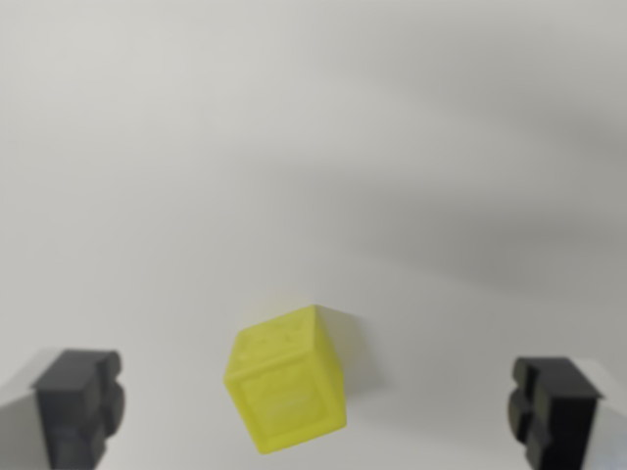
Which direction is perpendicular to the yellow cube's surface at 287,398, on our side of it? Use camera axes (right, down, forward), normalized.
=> [-0.05, 0.31, -0.95]
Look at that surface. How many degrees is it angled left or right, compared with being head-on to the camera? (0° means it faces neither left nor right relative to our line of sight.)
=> 6° left
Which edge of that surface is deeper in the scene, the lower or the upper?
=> The lower edge
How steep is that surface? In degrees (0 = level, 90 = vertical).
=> 3°
